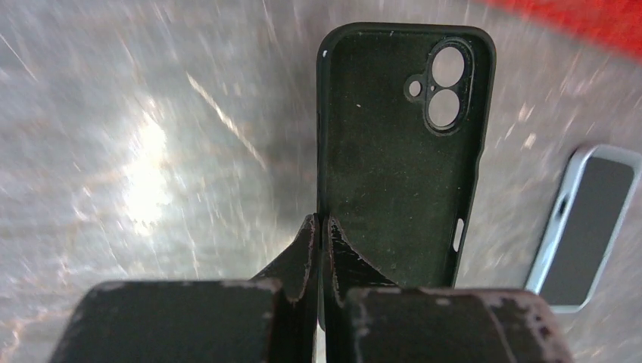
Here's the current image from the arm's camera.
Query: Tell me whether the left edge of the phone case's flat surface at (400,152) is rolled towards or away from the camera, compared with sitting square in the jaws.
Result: Towards the camera
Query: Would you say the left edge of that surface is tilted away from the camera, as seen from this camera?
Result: Nope
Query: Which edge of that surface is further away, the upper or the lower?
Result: The lower edge
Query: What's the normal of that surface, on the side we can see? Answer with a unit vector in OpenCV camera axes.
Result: [0.15, 0.26, -0.95]
